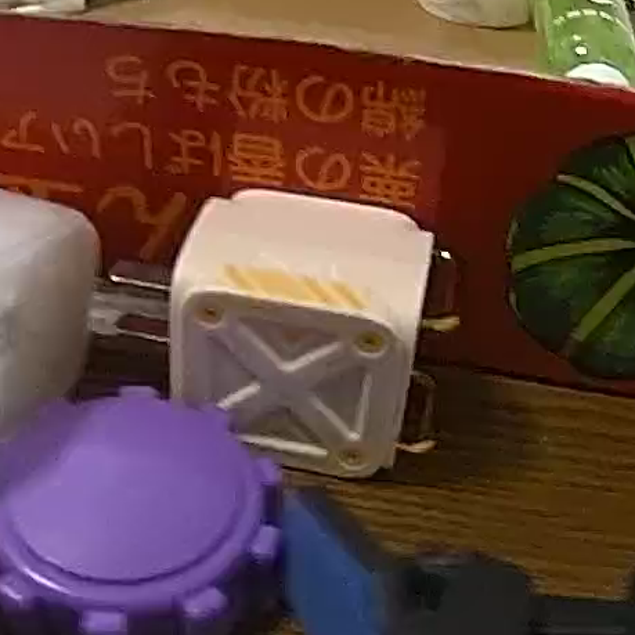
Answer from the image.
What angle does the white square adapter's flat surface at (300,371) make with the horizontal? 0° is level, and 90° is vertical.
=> 88°
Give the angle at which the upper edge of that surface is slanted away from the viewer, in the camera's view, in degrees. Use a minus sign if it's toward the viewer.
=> -40
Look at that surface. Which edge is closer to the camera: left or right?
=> right
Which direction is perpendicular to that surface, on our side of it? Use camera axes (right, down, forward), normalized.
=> [-0.18, 0.59, -0.79]
